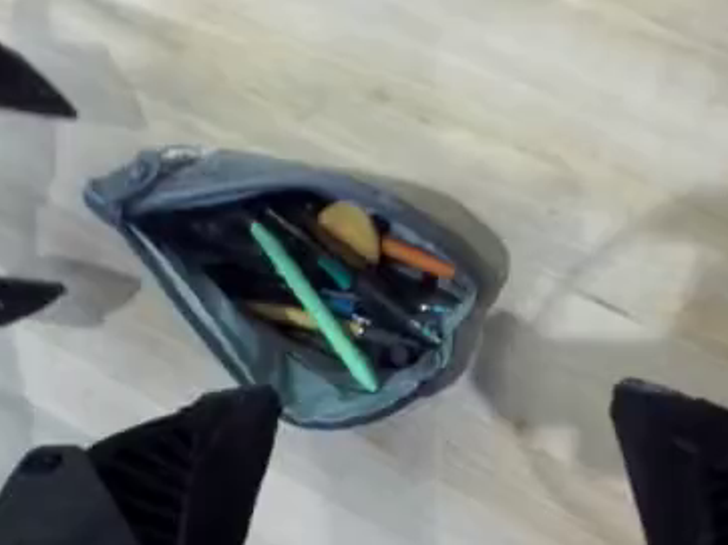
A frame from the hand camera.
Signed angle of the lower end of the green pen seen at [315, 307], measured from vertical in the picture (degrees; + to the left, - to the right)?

-36

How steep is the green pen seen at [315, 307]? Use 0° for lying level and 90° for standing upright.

1°

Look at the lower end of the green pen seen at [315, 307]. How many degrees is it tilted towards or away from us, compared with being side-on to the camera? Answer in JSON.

{"direction": "towards", "degrees": 14}

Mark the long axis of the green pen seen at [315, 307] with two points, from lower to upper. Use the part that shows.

[375, 390] and [253, 220]

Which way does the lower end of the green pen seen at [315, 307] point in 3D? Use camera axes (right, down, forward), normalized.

x=0.57, y=0.78, z=-0.24

